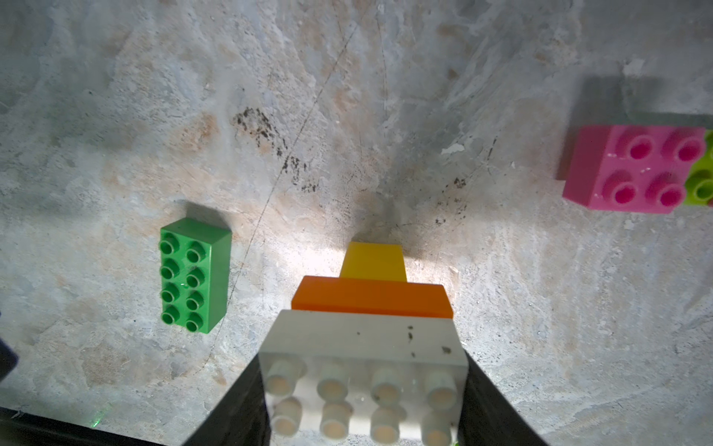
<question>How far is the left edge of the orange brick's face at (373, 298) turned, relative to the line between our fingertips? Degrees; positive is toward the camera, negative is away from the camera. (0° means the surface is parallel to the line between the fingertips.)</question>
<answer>1</answer>
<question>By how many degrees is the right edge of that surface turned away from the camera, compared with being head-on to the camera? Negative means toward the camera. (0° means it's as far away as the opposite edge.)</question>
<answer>4</answer>
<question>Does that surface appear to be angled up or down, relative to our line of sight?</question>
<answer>up</answer>
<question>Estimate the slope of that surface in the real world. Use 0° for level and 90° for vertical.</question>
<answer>89 deg</answer>
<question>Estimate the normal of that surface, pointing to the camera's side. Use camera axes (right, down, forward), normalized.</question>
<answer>x=0.01, y=-0.93, z=-0.37</answer>
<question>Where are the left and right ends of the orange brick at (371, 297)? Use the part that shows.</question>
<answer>(292, 292) and (452, 302)</answer>
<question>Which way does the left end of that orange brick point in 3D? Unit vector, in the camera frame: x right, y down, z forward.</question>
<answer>x=-1.00, y=-0.04, z=0.09</answer>
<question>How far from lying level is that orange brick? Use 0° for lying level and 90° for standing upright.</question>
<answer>1 deg</answer>
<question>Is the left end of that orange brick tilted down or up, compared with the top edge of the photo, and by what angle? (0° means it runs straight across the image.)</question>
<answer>up by 3 deg</answer>
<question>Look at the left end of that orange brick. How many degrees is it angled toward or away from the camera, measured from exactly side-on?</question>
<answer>away from the camera by 1 deg</answer>
